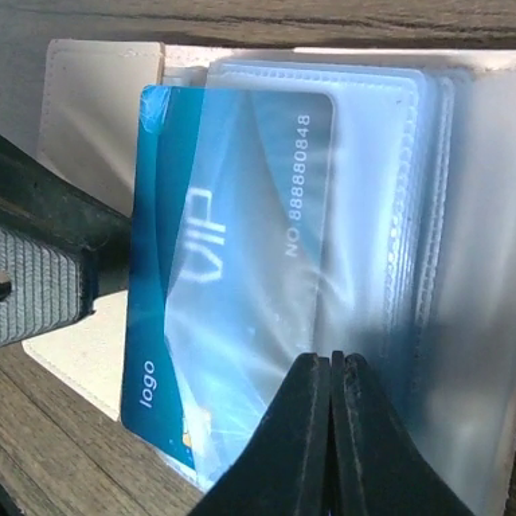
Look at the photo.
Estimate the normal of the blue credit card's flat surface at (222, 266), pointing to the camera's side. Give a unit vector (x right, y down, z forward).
(-0.65, 0.10, -0.75)

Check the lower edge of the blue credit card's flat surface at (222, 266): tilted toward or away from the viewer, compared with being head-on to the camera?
Away

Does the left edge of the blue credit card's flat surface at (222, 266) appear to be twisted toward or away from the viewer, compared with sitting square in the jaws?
Away

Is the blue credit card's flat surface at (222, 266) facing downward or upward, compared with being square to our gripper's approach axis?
Up

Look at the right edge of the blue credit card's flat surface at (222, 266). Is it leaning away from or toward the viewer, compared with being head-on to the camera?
Toward

